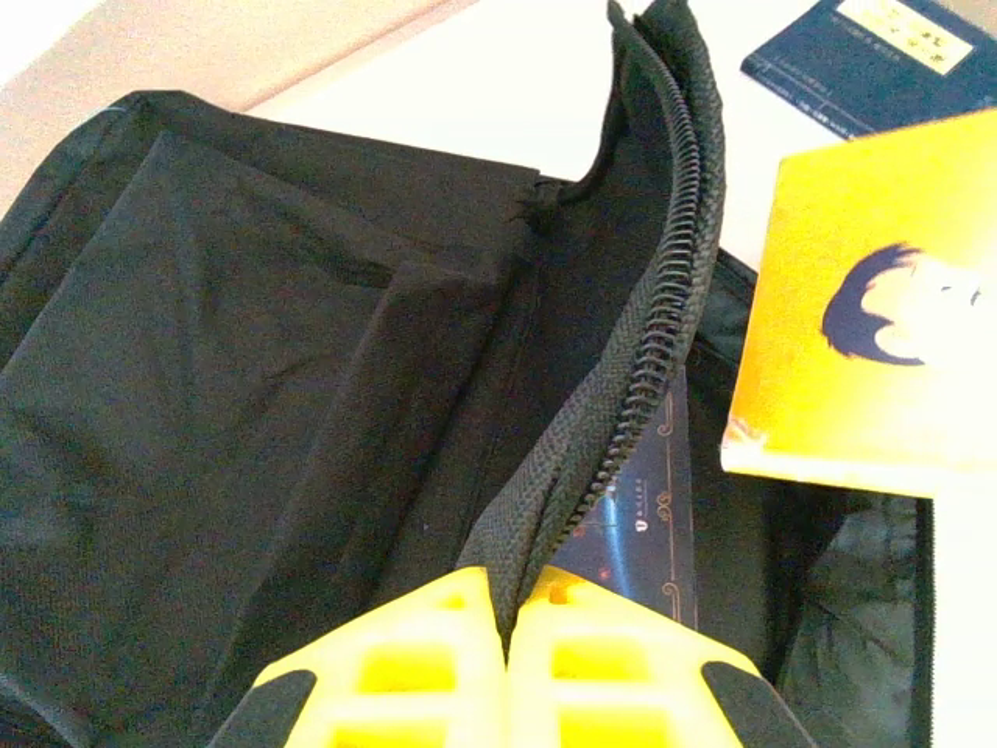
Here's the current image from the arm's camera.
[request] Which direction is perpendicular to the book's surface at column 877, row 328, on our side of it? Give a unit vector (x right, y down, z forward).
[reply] x=-0.54, y=-0.44, z=-0.72
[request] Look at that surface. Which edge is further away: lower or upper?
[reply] the upper edge
